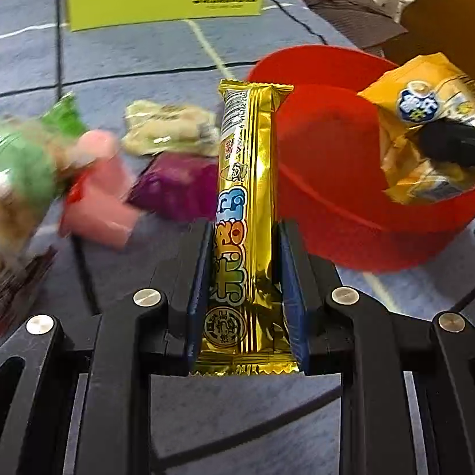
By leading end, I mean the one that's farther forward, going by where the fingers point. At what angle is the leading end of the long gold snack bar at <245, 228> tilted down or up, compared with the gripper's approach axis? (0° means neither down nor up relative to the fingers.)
Up by 40 degrees.
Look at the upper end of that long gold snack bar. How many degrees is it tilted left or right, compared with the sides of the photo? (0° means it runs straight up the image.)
Right by 1 degree.
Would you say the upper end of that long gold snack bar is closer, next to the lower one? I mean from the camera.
No.
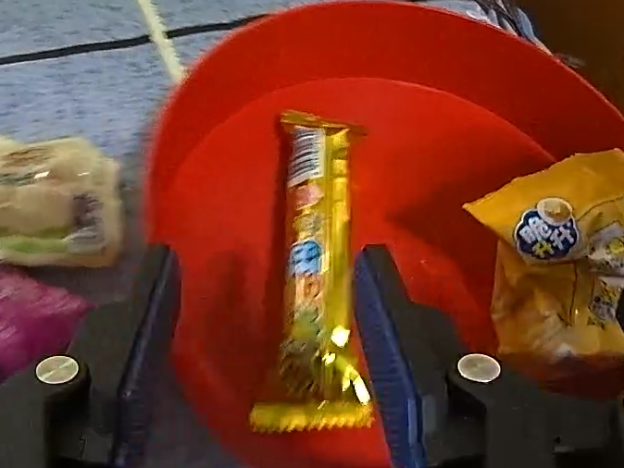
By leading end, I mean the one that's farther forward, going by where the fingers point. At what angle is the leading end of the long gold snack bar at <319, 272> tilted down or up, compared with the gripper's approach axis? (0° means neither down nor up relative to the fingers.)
Up by 33 degrees.
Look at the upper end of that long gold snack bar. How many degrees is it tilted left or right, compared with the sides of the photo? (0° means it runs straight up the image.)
0 degrees.
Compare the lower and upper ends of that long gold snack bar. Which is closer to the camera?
The lower end.
